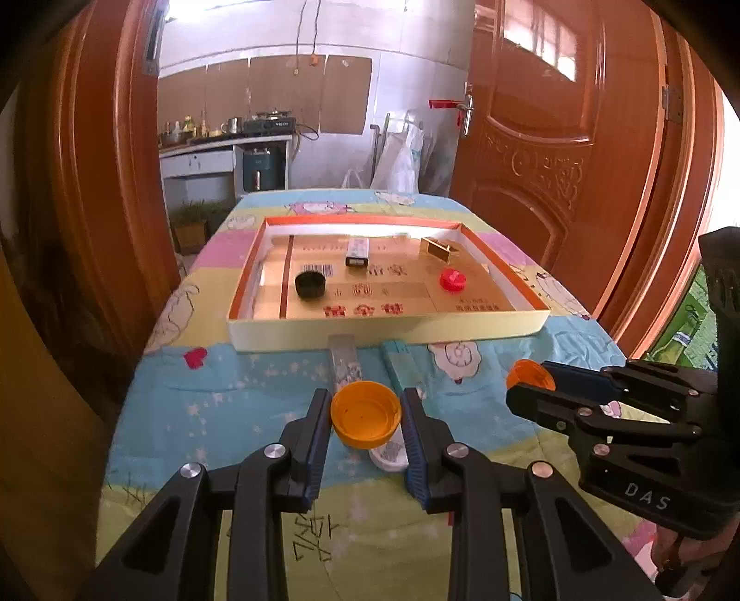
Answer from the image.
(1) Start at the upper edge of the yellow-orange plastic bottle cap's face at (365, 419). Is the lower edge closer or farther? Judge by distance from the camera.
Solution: Closer
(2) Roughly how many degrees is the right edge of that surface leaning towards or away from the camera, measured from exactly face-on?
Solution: Away by 6°
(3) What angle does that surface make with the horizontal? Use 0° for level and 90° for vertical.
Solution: 6°
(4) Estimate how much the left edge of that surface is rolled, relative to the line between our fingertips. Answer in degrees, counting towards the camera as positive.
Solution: 5
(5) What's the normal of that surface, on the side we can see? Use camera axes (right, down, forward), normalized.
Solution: (0.11, -0.74, -0.66)
